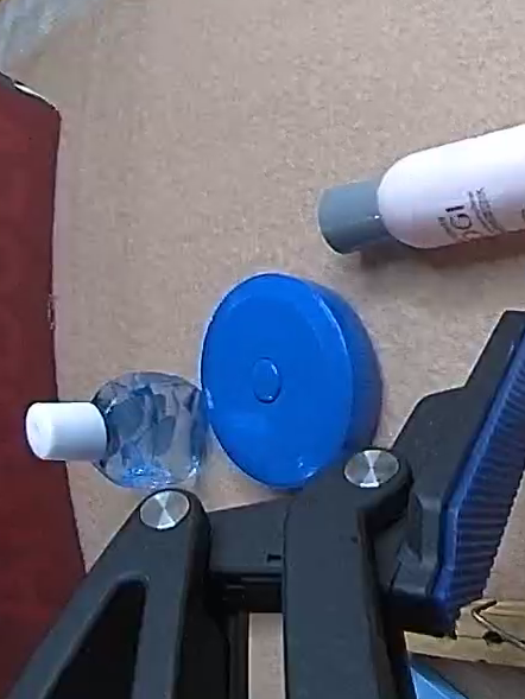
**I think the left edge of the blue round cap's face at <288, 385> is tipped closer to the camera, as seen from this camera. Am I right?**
Nope.

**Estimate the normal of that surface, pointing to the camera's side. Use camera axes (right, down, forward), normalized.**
x=-0.65, y=-0.02, z=-0.76

